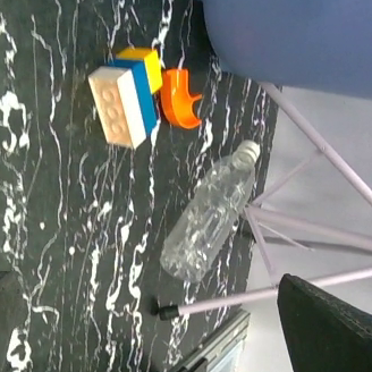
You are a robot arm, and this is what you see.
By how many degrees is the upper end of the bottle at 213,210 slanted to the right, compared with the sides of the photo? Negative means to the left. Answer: 30
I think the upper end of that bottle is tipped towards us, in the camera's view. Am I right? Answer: Nope.
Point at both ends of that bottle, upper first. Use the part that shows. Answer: 253,141 and 174,276
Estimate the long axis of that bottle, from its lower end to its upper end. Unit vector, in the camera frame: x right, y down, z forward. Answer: (0.45, -0.71, 0.54)
